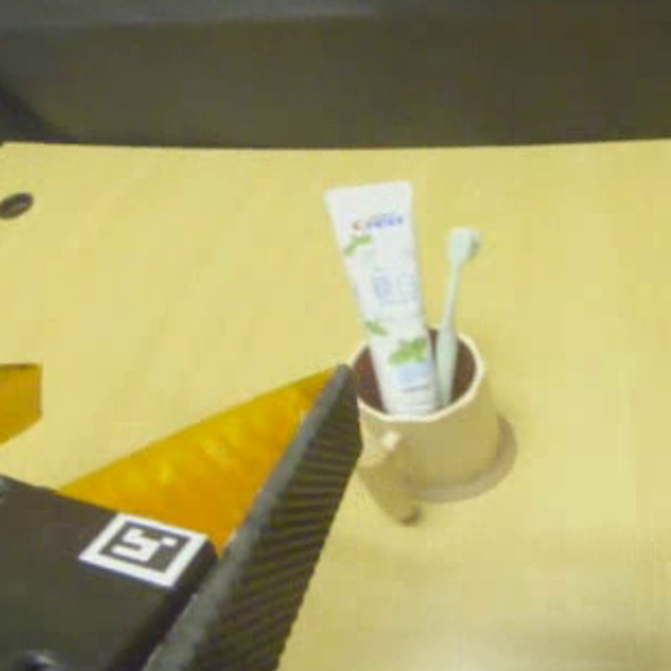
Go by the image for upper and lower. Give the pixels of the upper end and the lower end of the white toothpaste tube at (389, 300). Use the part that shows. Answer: (366, 184) and (417, 415)
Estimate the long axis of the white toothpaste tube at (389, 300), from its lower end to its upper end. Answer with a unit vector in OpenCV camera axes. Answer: x=-0.17, y=-0.98, z=-0.07
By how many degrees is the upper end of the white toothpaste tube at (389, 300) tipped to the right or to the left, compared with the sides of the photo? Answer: to the left by 12 degrees
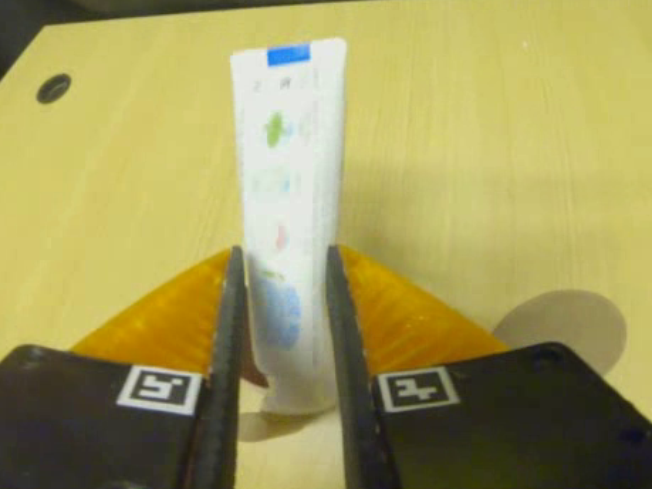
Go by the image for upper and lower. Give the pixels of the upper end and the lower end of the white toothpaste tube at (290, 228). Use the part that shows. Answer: (293, 36) and (288, 414)
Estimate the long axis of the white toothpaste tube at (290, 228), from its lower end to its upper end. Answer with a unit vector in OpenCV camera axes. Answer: x=0.02, y=-0.93, z=-0.38
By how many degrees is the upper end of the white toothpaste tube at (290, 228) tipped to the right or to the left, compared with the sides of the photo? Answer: to the right by 1 degree
